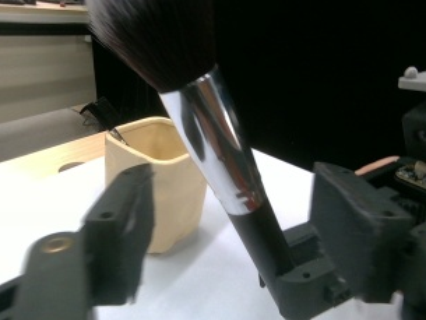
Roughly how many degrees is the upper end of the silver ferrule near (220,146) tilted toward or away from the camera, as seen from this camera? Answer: Toward the camera by 27 degrees
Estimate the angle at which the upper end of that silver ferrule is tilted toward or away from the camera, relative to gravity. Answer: Toward the camera by 6 degrees
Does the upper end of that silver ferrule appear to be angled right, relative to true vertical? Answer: Nope
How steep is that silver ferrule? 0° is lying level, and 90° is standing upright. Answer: 58 degrees
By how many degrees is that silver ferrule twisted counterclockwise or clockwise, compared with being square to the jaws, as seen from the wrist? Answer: Counterclockwise by 24 degrees
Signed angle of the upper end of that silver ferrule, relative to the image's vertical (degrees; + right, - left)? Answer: -24
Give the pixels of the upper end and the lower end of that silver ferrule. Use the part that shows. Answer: (190,79) and (249,212)
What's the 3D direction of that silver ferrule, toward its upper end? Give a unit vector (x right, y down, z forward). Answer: [-0.38, -0.80, -0.46]
